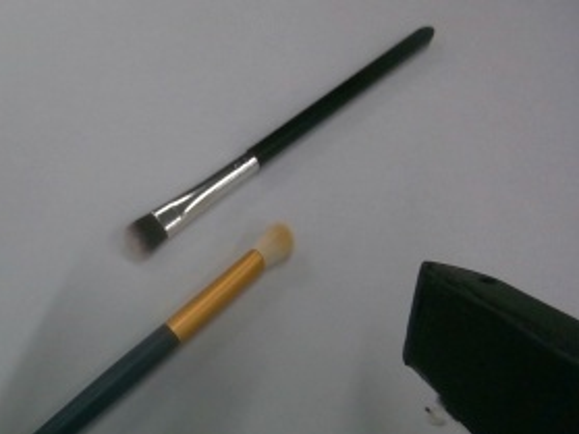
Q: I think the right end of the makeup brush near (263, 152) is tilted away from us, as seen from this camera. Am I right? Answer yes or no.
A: yes
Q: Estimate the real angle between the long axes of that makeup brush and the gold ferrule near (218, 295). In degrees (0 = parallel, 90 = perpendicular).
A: 2°
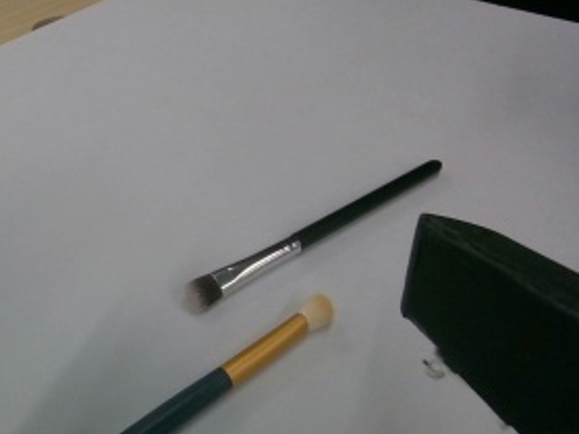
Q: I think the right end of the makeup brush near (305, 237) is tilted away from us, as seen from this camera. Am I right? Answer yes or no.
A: yes
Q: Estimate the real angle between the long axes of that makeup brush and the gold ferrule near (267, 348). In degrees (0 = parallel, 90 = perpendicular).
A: 2°
